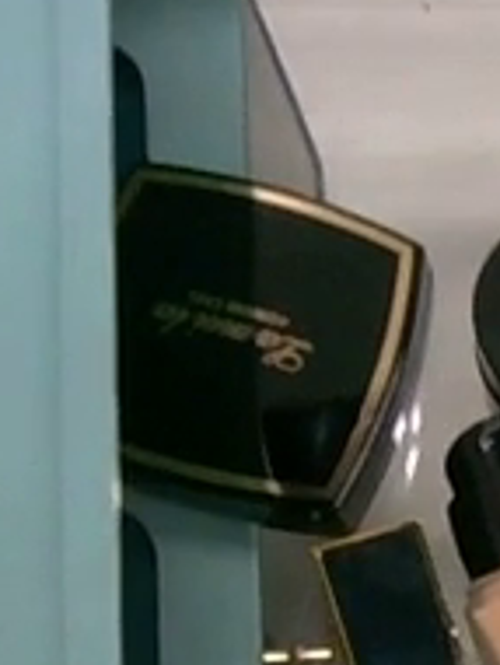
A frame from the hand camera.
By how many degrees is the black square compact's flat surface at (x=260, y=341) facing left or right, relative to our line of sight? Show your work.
Normal (right, down, forward): [-0.19, -0.43, -0.88]
Result: Left by 12°.

